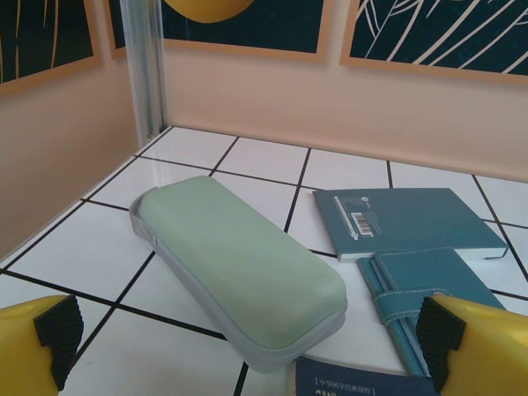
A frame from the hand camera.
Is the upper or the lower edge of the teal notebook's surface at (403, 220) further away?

upper

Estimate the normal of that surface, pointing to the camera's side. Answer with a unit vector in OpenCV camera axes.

x=0.05, y=-0.83, z=-0.56

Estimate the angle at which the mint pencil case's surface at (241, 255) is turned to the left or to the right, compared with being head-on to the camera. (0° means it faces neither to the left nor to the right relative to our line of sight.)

right by 6°

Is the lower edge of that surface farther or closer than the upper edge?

closer

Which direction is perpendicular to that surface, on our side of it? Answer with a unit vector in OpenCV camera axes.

x=0.11, y=-0.83, z=-0.55

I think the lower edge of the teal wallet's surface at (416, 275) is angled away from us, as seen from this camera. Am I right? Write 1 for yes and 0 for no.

0

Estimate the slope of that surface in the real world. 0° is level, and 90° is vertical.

4°

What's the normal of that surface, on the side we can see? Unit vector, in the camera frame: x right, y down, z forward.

x=0.03, y=-0.86, z=-0.52

